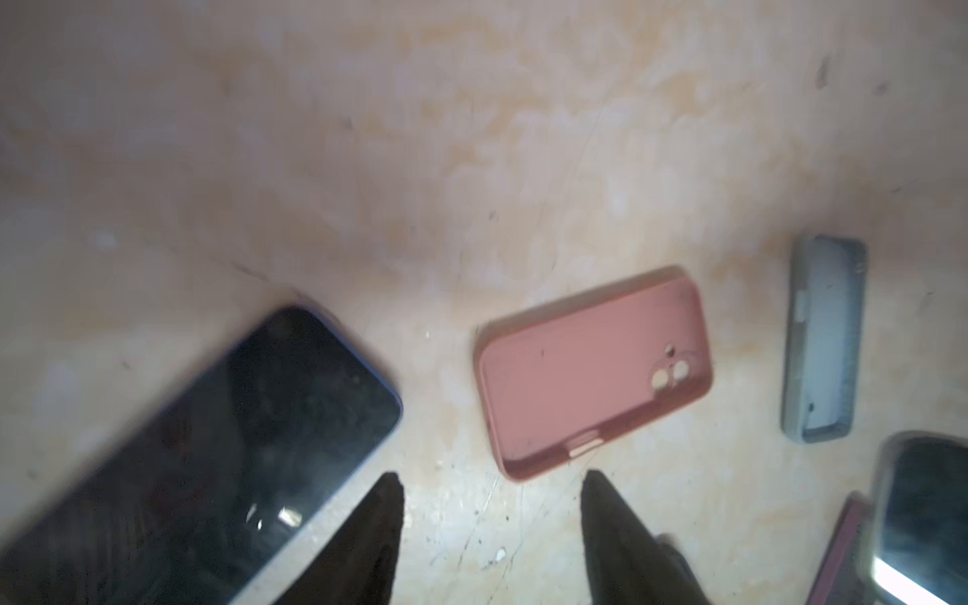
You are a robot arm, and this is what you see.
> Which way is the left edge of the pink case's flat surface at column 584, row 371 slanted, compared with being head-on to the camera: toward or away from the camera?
Toward the camera.
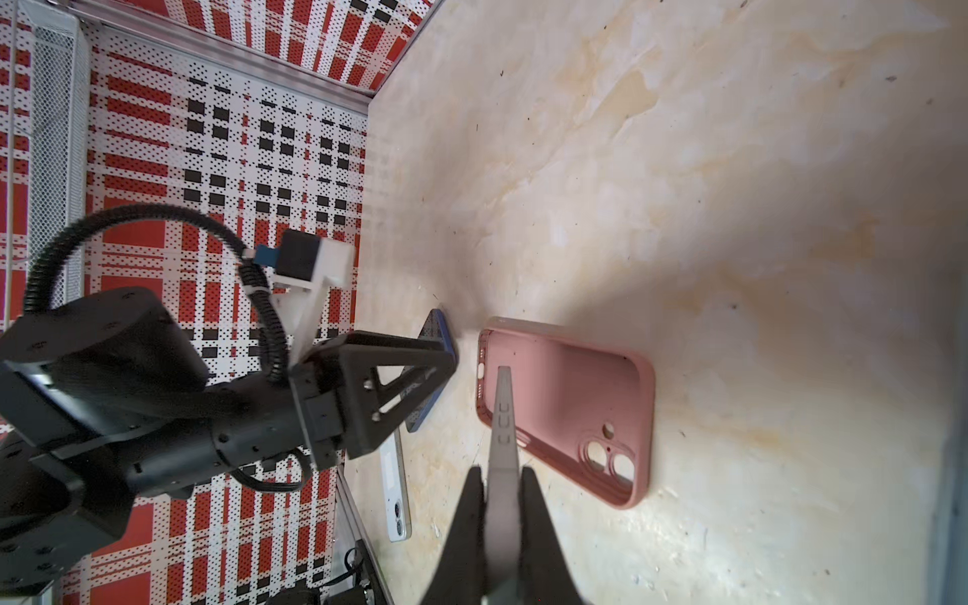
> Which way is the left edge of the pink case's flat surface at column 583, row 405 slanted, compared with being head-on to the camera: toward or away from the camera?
Away from the camera.
